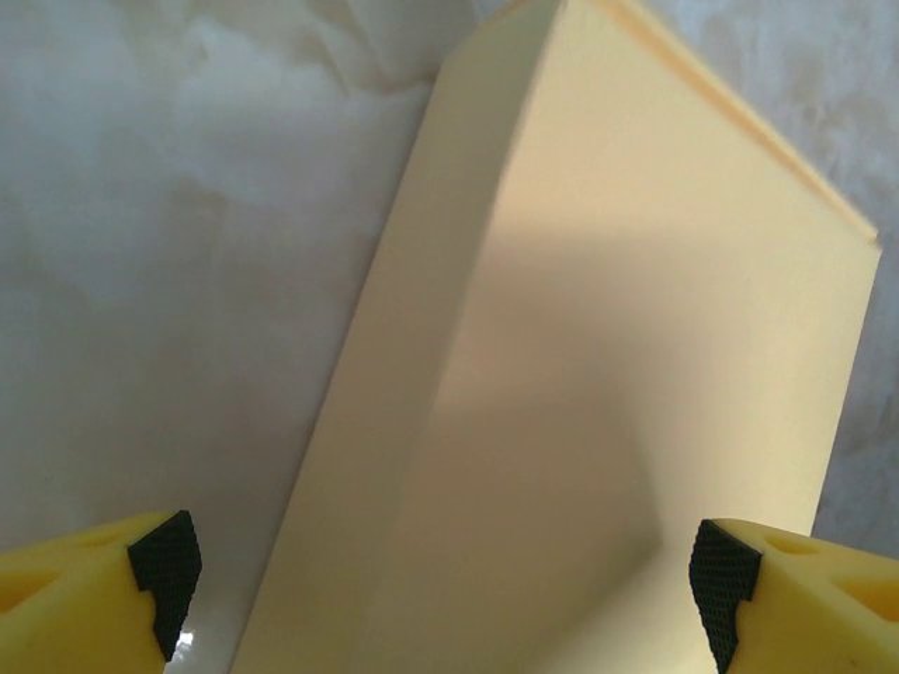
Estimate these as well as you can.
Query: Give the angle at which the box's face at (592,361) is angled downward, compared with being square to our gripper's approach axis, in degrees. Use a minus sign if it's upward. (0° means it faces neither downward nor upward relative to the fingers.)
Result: -22
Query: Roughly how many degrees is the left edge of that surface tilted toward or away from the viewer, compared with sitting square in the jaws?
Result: toward by 27°
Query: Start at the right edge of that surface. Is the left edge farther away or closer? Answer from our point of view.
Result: closer
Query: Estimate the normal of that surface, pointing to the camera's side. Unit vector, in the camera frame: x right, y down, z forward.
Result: (0.46, 0.05, -0.89)
